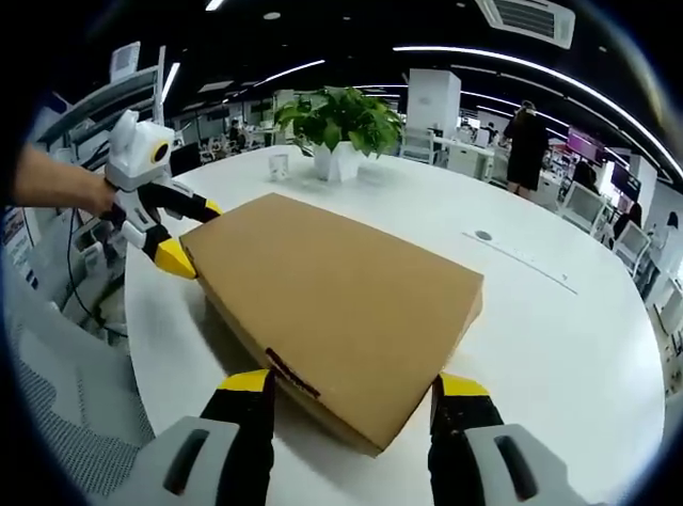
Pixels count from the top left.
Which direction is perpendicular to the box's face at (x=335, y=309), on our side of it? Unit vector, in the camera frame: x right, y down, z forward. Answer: x=0.00, y=-0.82, z=-0.58
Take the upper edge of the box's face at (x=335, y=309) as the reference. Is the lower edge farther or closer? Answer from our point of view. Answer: closer
